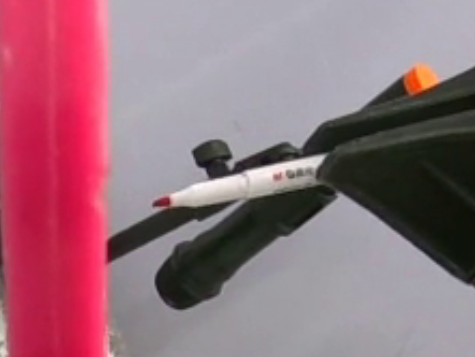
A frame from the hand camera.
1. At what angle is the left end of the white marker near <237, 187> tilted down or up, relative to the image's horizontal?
12 degrees down.
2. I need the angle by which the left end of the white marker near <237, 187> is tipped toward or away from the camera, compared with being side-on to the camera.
10 degrees toward.
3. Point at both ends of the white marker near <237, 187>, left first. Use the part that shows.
<153, 205> and <325, 169>
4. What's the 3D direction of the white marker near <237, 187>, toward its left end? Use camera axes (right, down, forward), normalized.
x=-0.97, y=0.17, z=-0.18
